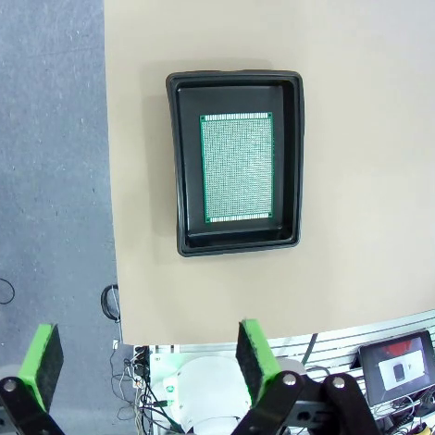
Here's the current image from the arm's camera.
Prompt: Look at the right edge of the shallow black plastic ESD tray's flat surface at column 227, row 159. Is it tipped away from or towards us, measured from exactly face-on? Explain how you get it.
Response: Normal (right, down, forward): (0.17, 0.34, -0.92)
Result: Away from us.

